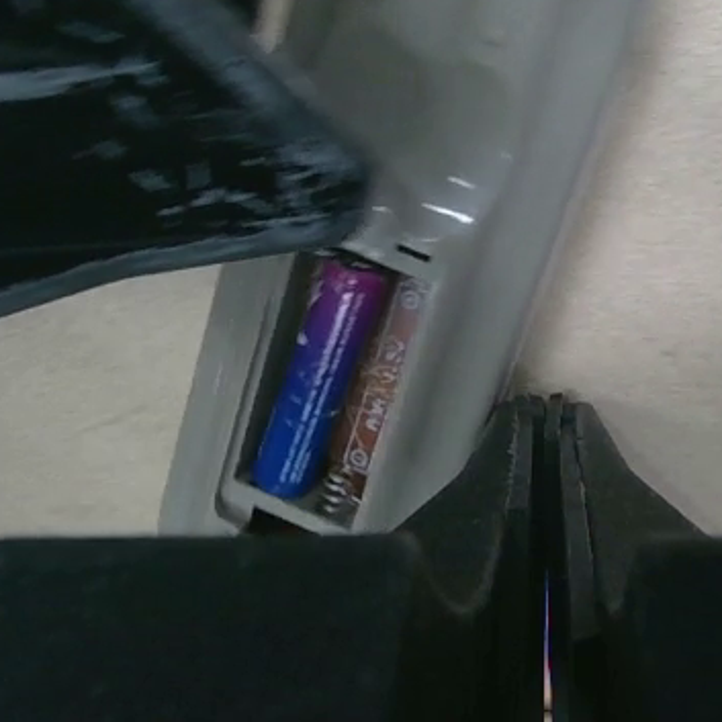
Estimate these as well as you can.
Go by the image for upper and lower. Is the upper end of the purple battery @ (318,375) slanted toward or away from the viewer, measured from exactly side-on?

Toward.

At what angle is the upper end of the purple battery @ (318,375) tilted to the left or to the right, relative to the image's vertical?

20° right.

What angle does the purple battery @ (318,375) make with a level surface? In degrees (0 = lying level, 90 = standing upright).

4°.

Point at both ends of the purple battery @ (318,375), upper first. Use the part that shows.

(359,262) and (276,494)

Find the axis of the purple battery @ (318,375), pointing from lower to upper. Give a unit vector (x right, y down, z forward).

(0.30, -0.86, -0.40)

